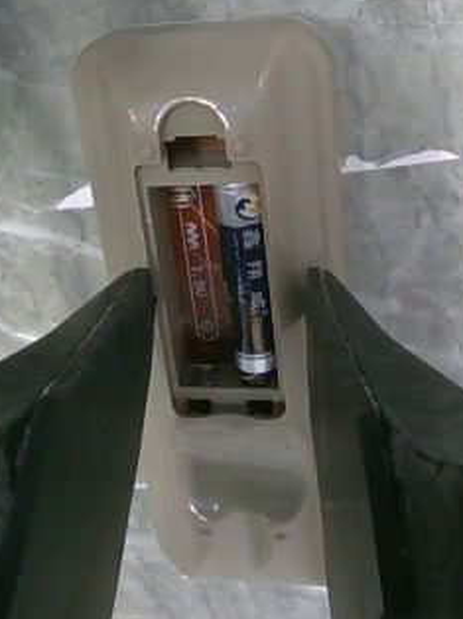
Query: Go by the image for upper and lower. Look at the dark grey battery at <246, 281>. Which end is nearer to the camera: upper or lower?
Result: upper
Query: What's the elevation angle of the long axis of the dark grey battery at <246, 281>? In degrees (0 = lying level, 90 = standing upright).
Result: 0°
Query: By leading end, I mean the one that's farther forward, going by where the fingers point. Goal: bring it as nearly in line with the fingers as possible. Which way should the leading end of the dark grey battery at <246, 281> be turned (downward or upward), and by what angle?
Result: turn it down by 62°
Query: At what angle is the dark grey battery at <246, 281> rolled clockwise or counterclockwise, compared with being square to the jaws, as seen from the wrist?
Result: CCW by 6°
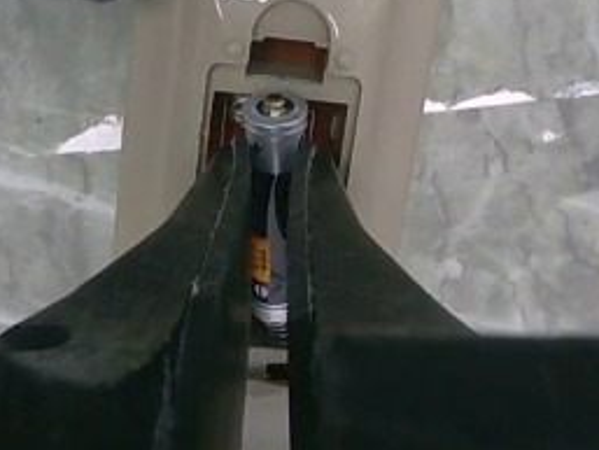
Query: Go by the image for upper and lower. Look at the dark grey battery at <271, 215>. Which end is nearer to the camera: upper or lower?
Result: upper
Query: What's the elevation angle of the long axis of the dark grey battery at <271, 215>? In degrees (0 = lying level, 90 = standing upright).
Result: 6°
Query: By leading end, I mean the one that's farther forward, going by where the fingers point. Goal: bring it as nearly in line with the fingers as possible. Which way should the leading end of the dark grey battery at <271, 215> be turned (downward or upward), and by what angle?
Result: turn it down by 61°
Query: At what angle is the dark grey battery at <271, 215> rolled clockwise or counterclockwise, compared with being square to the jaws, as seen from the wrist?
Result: CW by 4°
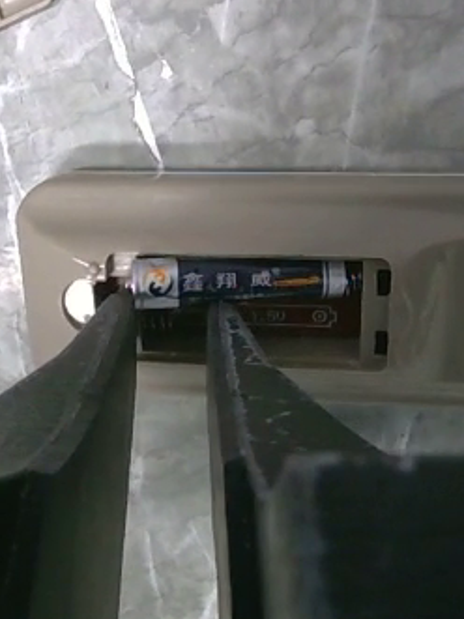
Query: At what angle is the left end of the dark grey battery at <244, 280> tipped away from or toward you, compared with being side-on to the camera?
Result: away by 7°
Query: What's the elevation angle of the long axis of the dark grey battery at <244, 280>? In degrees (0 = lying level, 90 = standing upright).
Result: 1°
